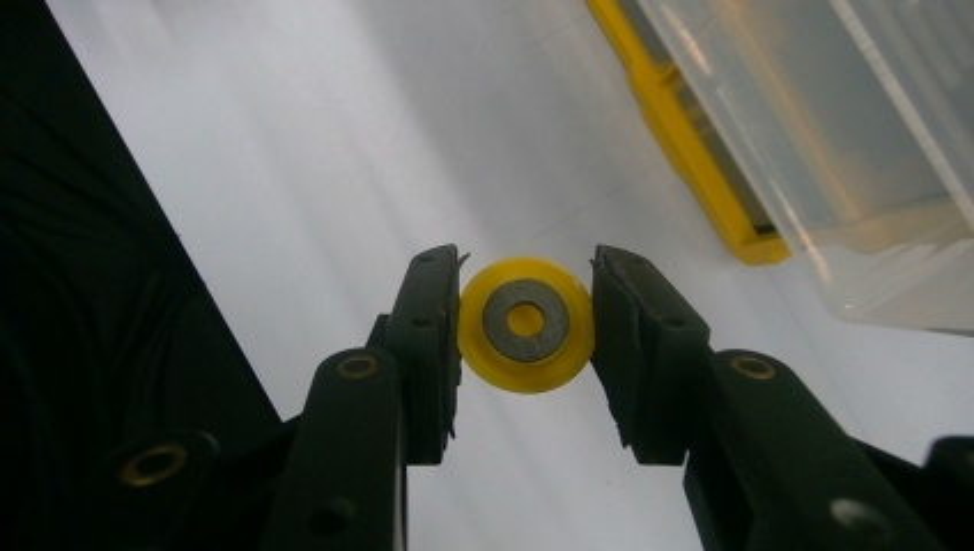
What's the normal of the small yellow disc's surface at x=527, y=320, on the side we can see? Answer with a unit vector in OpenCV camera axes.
(-0.11, -0.01, -0.99)
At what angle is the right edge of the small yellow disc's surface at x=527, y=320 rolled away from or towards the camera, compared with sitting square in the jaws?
7° towards.
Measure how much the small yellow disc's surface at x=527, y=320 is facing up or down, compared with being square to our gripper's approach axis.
18° up.
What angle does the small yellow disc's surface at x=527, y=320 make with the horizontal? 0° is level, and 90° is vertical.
8°.
